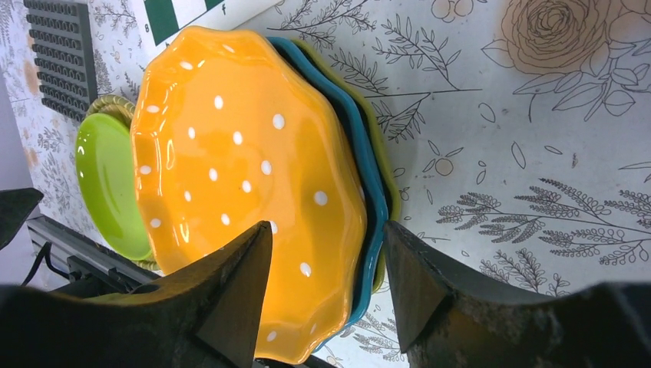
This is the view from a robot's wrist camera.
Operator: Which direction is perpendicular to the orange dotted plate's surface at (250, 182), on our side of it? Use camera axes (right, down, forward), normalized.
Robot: (-0.57, 0.20, -0.80)
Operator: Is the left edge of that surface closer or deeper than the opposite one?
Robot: Deeper
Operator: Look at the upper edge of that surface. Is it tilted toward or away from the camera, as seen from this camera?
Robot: Toward
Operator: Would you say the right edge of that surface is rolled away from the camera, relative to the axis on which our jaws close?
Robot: No
